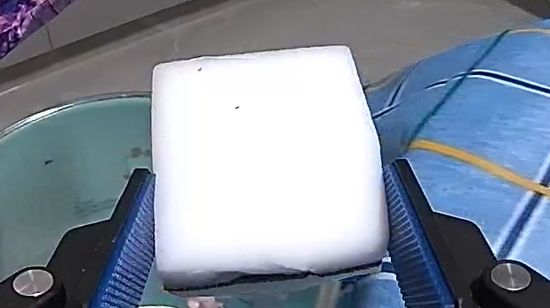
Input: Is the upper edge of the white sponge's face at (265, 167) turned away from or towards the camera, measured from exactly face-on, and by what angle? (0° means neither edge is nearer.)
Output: 27 deg away
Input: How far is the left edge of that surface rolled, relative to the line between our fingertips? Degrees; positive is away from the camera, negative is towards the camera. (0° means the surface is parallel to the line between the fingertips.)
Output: 2
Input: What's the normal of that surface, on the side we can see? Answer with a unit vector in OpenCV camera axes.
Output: [-0.01, -0.48, -0.88]
